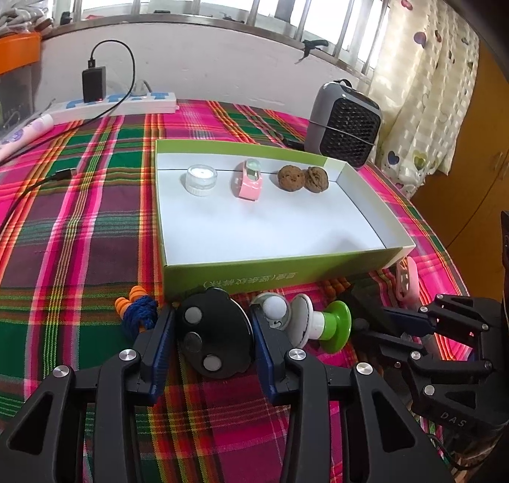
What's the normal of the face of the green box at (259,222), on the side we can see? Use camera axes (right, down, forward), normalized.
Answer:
x=0.30, y=-0.64, z=-0.71
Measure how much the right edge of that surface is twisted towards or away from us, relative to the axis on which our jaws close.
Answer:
8 deg away from us
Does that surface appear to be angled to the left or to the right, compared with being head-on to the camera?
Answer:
to the right
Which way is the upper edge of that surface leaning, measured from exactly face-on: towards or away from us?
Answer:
away from us
